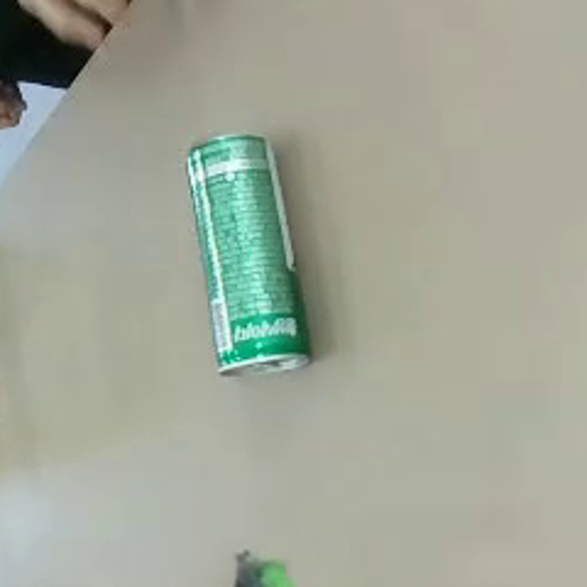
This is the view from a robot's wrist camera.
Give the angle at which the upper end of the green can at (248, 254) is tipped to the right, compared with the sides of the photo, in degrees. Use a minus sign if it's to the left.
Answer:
-10
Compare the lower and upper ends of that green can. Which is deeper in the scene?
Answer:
upper
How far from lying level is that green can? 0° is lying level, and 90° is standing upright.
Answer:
1 degree
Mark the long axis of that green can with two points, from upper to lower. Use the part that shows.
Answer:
(226, 135) and (267, 373)
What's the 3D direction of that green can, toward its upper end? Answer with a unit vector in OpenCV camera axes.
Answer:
[-0.16, -0.97, 0.17]
